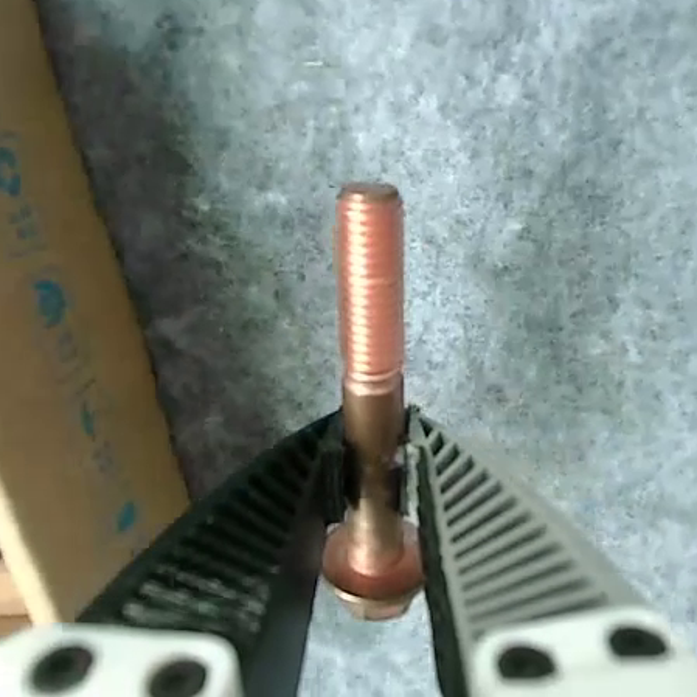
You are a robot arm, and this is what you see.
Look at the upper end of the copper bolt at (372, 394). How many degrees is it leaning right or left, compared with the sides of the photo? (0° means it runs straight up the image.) 0 degrees
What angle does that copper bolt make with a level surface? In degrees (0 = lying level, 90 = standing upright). 4 degrees
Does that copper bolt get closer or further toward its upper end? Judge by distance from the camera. closer
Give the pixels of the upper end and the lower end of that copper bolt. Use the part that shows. (371, 184) and (372, 618)
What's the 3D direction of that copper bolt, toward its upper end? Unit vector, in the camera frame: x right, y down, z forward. x=-0.02, y=-0.87, z=-0.49
